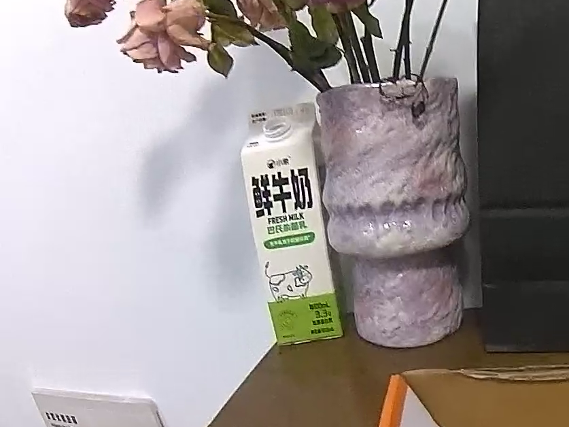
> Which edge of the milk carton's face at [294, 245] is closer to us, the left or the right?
Right
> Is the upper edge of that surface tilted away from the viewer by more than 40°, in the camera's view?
No
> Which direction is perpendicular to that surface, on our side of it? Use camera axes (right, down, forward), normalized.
(-0.22, 0.20, -0.95)
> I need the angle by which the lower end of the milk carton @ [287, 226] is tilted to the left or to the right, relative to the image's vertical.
11° right
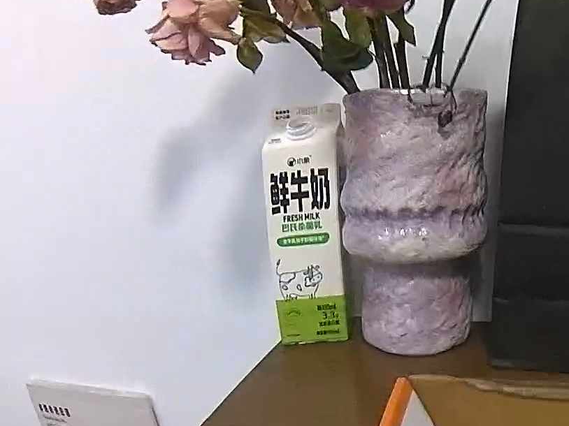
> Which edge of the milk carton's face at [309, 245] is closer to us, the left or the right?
Right
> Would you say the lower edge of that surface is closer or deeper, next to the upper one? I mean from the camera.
Deeper
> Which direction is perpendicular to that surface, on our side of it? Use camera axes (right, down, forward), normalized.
(-0.25, 0.18, -0.95)
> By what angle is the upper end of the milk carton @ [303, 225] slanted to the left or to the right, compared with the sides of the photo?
6° left
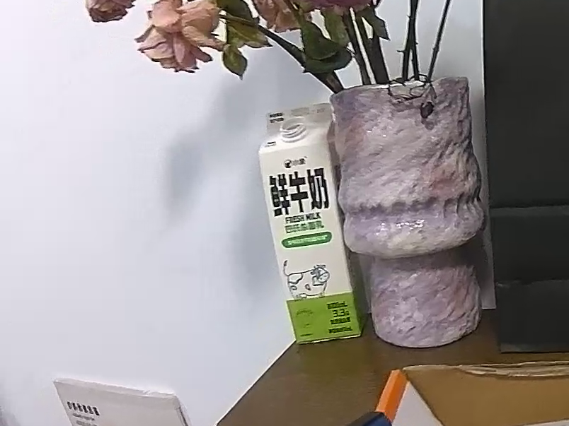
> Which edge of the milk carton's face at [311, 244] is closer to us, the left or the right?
Right
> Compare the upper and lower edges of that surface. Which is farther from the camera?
Lower
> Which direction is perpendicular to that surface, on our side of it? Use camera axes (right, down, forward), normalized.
(-0.29, 0.19, -0.94)
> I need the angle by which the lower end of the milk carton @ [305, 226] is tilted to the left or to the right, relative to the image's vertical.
11° right
